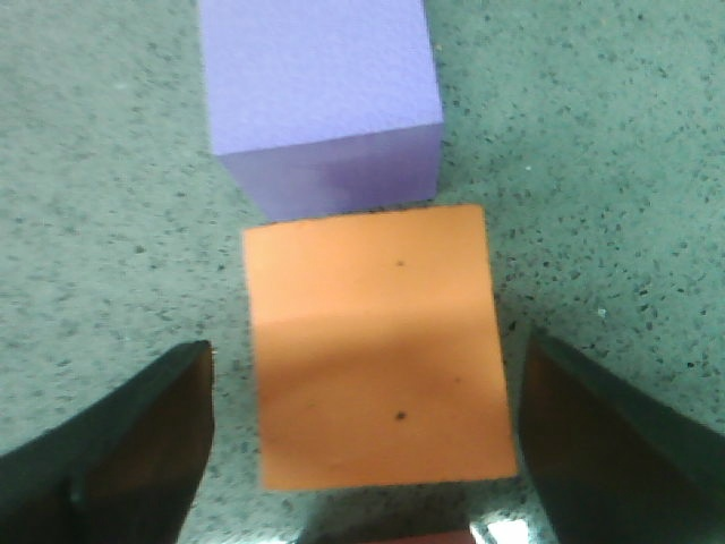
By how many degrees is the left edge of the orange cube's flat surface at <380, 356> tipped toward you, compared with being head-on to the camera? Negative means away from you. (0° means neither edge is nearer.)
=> -4
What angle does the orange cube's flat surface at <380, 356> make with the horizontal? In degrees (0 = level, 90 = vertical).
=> 0 degrees
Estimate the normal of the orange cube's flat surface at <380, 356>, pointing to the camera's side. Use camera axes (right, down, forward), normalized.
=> x=-0.09, y=-0.19, z=-0.98
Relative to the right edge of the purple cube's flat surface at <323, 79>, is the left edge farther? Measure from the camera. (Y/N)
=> Y
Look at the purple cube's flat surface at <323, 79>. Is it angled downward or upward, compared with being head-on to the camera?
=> up
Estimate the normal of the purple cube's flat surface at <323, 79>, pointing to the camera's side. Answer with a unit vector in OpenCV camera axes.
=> x=-0.10, y=-0.17, z=-0.98
